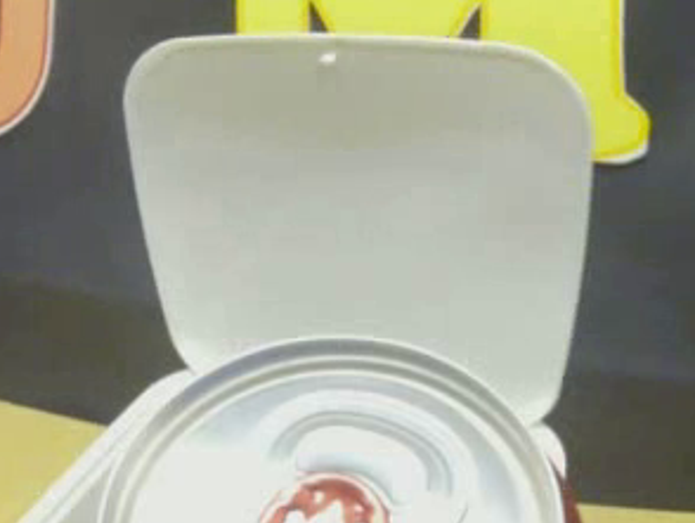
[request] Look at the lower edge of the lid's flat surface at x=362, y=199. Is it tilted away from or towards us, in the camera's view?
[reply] Away
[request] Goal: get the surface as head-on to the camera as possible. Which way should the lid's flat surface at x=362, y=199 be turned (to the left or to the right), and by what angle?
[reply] Turn it right by 12°
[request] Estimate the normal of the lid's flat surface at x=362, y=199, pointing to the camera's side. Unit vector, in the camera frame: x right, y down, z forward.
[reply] (-0.21, 0.47, -0.86)
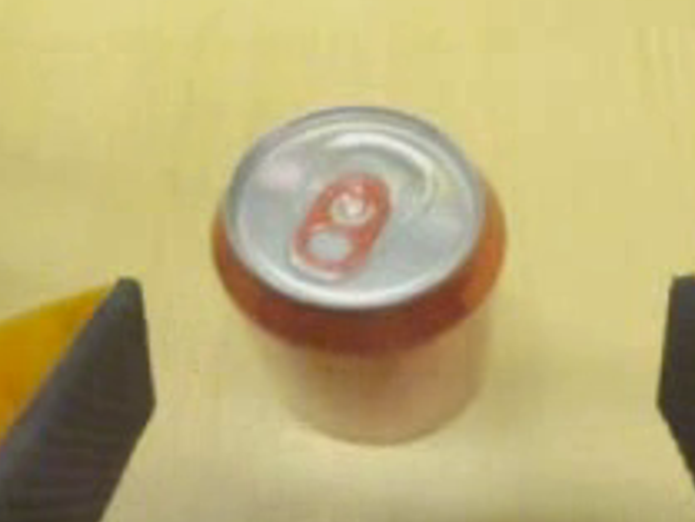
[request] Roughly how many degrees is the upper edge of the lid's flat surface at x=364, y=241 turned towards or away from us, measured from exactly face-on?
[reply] Away by 20°
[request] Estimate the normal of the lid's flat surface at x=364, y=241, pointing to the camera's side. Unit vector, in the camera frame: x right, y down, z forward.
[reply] (-0.08, -0.32, -0.94)
